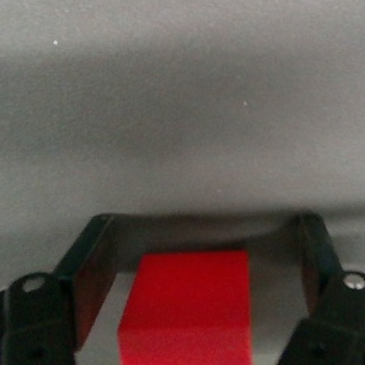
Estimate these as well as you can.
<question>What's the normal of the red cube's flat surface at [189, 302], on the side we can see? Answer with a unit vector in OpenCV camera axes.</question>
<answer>(-0.06, -0.91, -0.41)</answer>
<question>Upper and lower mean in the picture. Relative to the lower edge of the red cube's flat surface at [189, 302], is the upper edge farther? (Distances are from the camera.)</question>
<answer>Yes</answer>
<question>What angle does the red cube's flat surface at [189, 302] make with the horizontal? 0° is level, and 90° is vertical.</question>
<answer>89 deg</answer>
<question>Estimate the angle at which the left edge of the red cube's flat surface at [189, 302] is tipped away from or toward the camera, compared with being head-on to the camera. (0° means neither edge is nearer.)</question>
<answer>6 deg away</answer>
